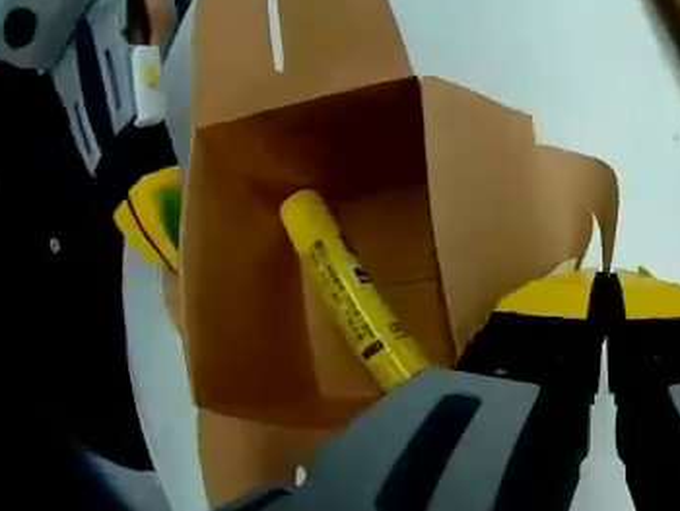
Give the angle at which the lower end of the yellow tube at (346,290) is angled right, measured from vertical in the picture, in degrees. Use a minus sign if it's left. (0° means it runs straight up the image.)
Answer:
32
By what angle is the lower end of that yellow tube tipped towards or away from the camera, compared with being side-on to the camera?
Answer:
Towards by 22°.
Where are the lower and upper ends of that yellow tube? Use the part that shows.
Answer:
(410,379) and (295,193)
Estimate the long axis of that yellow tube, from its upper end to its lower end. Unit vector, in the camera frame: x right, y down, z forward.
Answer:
[0.45, 0.79, -0.42]
